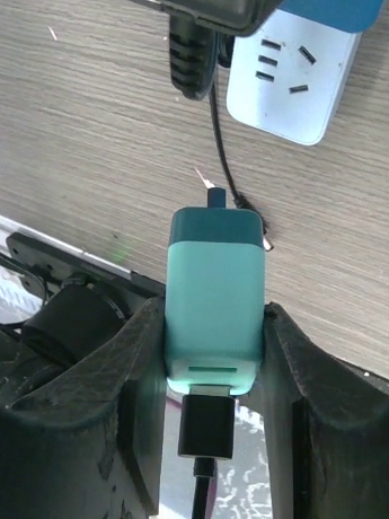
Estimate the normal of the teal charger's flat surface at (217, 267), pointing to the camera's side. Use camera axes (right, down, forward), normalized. x=0.05, y=-0.44, z=-0.90
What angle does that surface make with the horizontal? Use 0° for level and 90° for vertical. 74 degrees
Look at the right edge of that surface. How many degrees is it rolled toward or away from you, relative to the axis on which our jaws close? 6 degrees away from me
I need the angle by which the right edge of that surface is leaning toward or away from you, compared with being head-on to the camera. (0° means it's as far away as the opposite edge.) 6 degrees away from me
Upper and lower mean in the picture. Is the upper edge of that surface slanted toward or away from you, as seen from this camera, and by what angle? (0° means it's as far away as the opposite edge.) 25 degrees away from me
